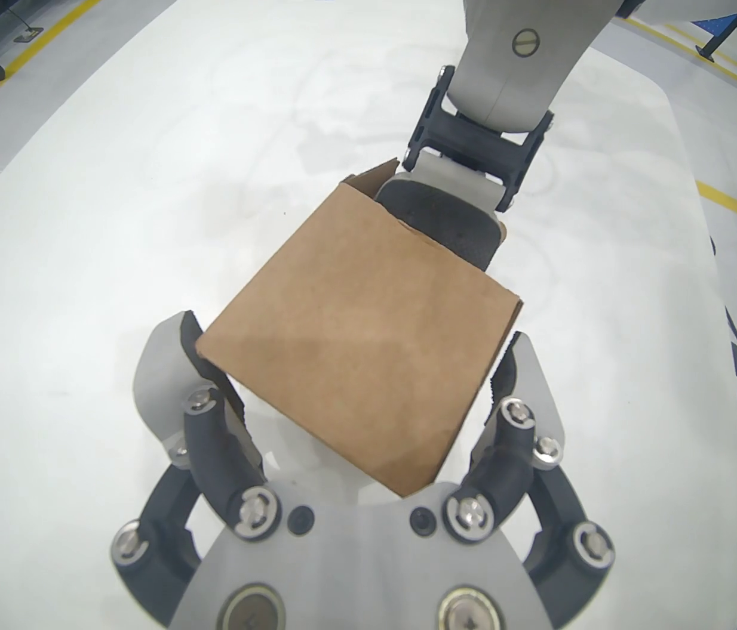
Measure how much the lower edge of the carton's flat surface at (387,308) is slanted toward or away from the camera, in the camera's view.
22° toward the camera

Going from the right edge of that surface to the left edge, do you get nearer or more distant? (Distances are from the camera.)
Nearer

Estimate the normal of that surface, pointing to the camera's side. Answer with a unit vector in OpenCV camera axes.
[0.20, -0.34, -0.92]

